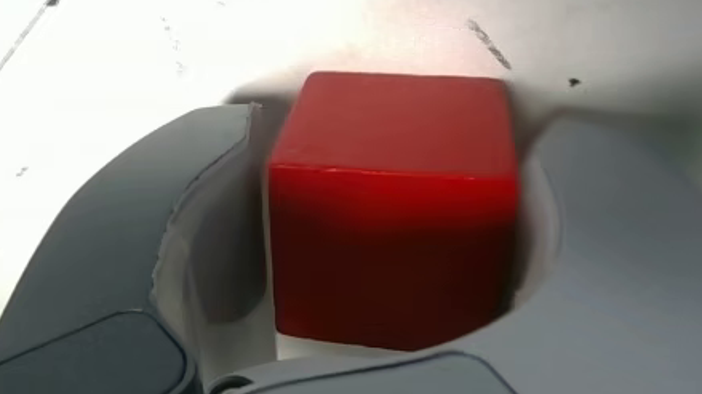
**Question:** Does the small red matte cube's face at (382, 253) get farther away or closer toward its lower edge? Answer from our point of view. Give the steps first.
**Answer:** Normal (right, down, forward): x=-0.11, y=0.50, z=-0.86
Result: Farther away

